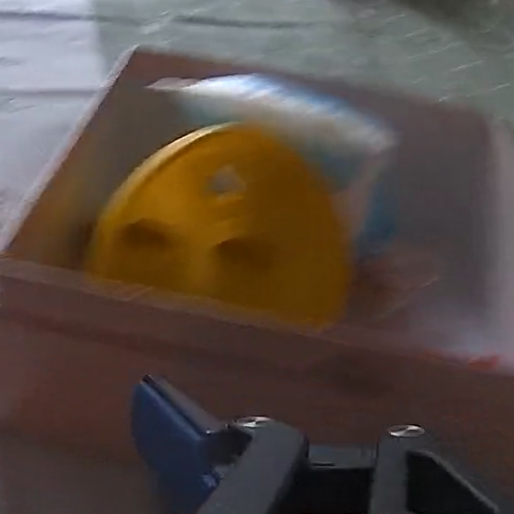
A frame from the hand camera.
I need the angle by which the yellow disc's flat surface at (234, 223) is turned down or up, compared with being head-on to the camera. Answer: 7 degrees down
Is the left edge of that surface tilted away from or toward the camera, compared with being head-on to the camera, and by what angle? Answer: 11 degrees toward
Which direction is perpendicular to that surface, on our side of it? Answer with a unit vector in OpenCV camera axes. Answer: (0.22, 0.17, -0.96)
